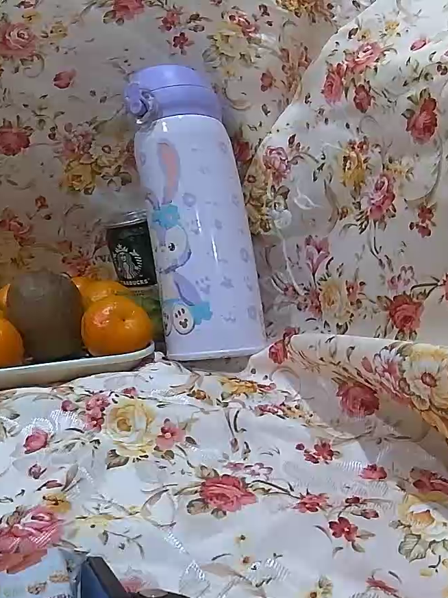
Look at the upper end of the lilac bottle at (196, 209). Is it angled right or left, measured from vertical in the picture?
left
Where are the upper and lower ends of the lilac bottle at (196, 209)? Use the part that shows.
(168, 64) and (211, 358)
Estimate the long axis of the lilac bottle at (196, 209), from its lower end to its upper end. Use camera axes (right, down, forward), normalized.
[-0.07, -1.00, 0.06]
